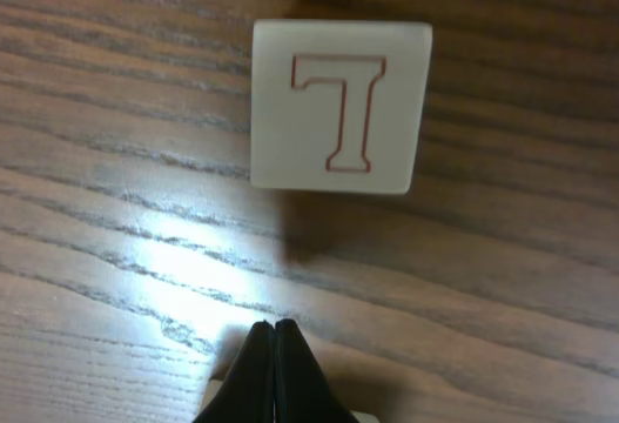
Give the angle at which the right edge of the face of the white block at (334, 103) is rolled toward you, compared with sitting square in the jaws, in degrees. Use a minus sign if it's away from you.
5
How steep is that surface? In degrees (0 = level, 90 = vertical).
1 degree
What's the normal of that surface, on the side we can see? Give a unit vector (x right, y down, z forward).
x=0.01, y=0.35, z=-0.94
